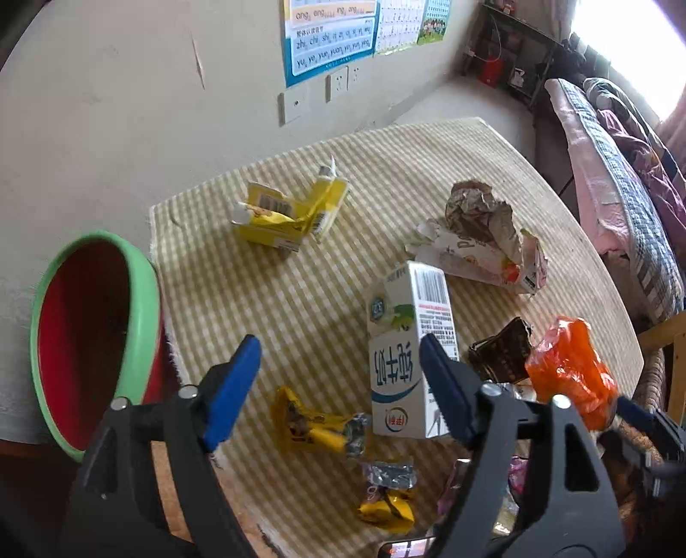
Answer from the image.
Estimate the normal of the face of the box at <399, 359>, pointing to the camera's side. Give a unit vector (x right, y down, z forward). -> (-0.85, -0.16, -0.50)
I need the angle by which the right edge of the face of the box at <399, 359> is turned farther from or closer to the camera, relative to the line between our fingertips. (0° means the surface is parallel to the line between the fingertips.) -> closer to the camera by 60°
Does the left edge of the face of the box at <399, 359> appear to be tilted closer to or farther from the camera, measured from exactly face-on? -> farther from the camera
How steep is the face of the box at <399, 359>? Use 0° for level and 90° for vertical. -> 63°
